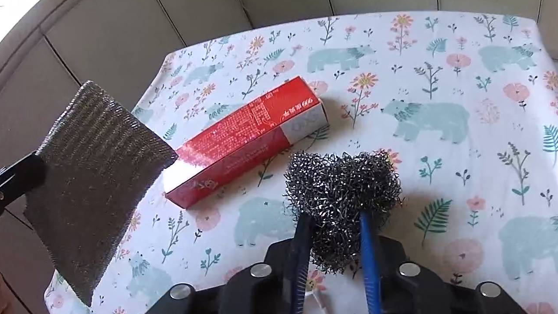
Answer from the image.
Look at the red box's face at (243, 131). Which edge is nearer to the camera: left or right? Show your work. Normal (right, down, forward): x=-0.35, y=-0.52, z=-0.78
Result: the right edge
